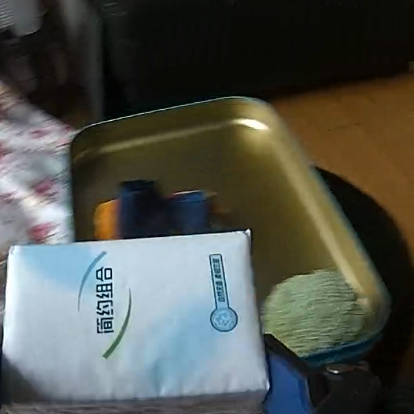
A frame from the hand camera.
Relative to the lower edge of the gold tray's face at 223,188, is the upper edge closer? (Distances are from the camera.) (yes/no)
No.
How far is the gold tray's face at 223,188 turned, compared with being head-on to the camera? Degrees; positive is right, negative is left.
-3
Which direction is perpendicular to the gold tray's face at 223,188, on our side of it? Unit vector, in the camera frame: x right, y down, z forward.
(-0.05, -0.73, -0.68)
